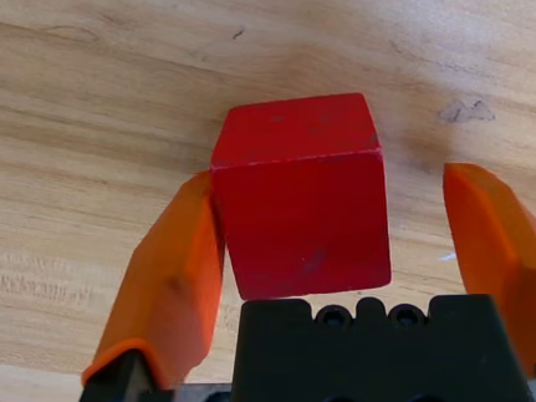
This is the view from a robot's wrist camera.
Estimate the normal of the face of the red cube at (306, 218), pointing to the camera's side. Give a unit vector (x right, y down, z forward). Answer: x=-0.10, y=0.50, z=-0.86
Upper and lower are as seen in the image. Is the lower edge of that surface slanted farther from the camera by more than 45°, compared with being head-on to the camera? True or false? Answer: False.
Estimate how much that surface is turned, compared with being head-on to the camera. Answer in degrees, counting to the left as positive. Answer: 2
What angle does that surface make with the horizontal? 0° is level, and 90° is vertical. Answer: 2°.
